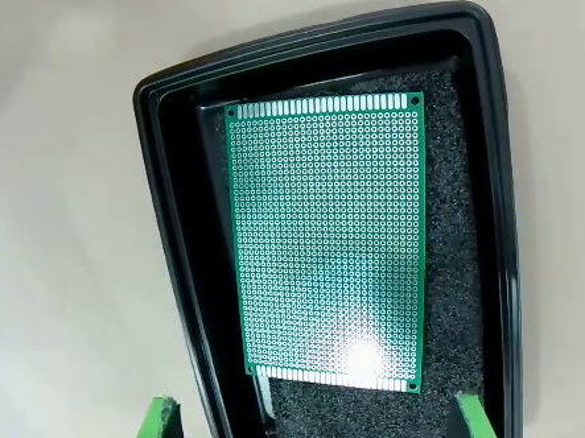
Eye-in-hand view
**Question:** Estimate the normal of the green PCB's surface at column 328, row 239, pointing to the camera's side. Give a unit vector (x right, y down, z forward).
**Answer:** (-0.34, 0.16, -0.93)

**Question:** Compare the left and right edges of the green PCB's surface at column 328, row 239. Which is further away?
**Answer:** left

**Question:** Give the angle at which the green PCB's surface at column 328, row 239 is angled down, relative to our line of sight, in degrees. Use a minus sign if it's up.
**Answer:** 12

